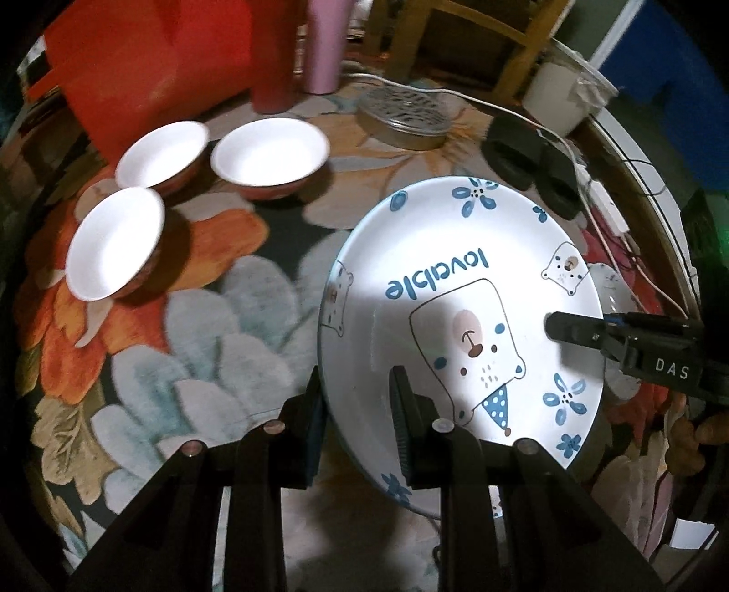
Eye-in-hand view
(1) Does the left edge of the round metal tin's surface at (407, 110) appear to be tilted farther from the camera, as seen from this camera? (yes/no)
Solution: No.
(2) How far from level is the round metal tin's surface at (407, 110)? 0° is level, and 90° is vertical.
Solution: 1 degree.
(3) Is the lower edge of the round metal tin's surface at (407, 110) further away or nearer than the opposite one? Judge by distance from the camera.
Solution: Nearer.
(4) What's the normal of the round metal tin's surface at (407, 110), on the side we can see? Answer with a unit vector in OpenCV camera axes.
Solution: x=0.19, y=-0.39, z=-0.90
